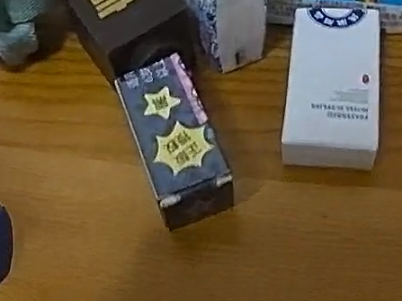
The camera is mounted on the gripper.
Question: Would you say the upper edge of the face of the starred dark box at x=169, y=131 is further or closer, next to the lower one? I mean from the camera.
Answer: further

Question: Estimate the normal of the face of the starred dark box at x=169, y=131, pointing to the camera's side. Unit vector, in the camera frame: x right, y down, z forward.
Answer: (-0.19, -0.48, -0.86)

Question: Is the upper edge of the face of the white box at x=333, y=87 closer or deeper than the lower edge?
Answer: deeper

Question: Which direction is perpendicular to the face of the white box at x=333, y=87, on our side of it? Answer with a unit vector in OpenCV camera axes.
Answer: (-0.13, -0.51, -0.85)

